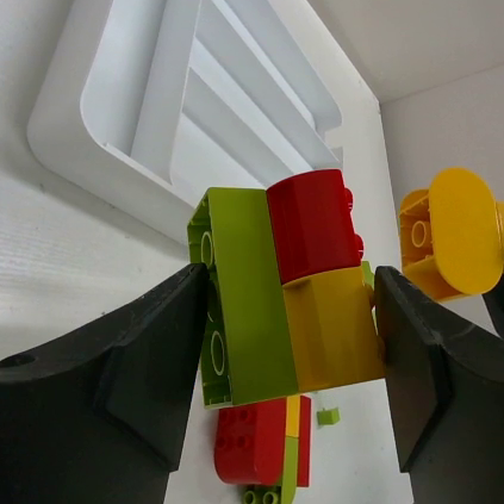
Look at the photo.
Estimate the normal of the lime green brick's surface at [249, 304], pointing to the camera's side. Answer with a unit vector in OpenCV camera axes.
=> x=0.13, y=-0.30, z=-0.95
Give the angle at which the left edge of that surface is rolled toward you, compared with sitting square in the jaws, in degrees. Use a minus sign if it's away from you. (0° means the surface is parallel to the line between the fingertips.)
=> 16
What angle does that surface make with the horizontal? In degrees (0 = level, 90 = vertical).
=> 48 degrees
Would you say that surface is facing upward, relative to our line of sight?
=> yep
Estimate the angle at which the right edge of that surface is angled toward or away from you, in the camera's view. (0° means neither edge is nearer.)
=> 8 degrees away from me
